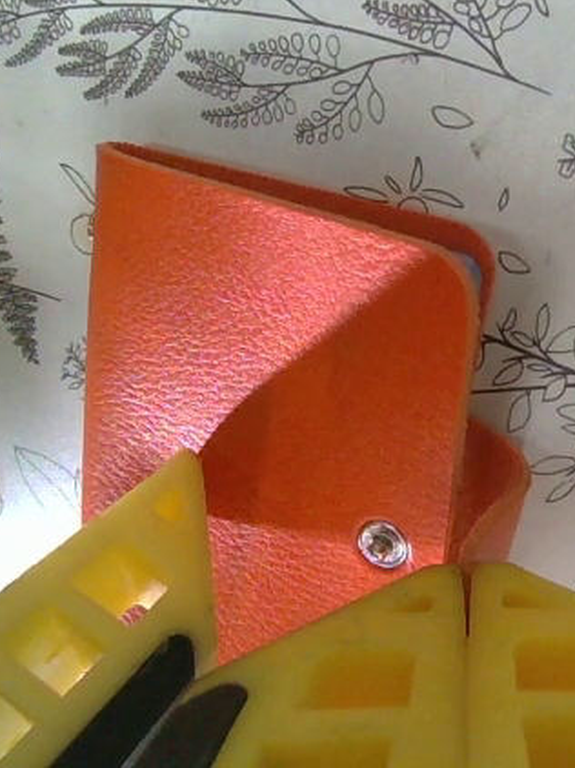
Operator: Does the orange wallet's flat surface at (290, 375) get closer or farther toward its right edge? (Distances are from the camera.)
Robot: closer
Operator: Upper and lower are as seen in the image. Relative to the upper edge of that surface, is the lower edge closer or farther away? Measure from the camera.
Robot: farther away
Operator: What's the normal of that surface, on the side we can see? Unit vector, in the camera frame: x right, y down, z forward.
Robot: [-0.60, 0.27, -0.75]
